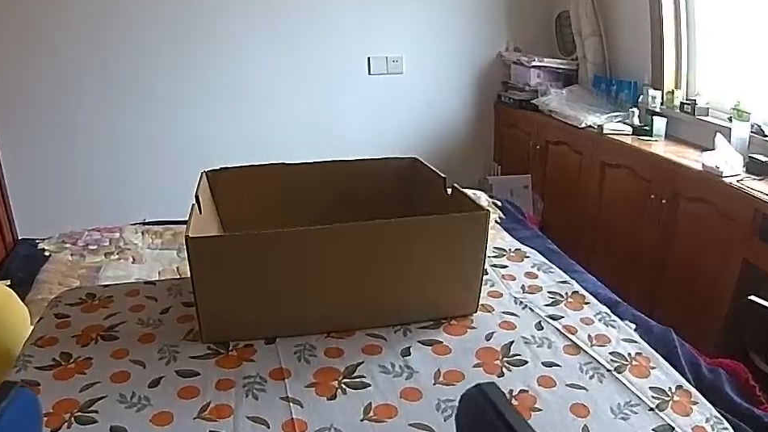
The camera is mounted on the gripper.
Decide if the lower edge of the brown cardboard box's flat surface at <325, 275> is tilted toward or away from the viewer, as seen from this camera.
Away

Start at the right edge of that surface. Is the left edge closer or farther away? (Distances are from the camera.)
Closer

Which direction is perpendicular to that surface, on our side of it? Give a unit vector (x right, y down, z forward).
[0.28, 0.39, -0.88]

